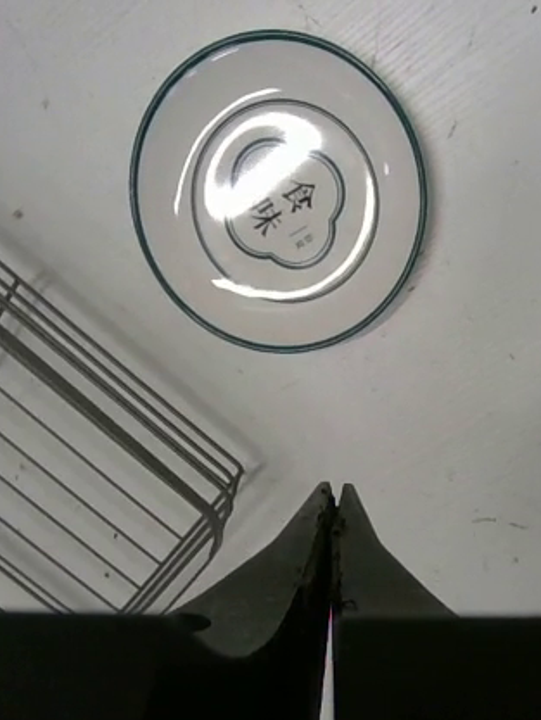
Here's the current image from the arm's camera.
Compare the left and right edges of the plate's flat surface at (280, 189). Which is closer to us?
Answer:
Right.
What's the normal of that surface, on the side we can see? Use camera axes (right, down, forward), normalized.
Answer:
(-0.31, 0.24, -0.92)
